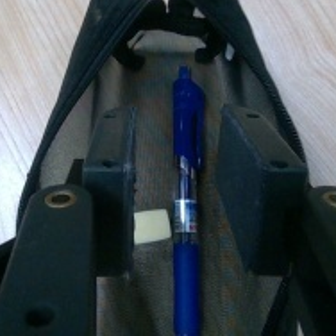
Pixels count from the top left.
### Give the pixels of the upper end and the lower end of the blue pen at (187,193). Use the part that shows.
(188,66) and (185,335)

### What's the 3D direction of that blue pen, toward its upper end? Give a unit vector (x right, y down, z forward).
[0.03, -0.97, 0.25]

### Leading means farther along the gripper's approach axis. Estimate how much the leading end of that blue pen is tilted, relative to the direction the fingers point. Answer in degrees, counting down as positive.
-51

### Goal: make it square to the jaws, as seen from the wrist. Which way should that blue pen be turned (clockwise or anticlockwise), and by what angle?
turn it 4 degrees anticlockwise

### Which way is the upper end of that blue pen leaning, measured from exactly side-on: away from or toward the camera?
away from the camera

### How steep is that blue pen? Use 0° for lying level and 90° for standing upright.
0 degrees

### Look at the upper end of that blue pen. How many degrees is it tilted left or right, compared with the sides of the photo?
1 degree right

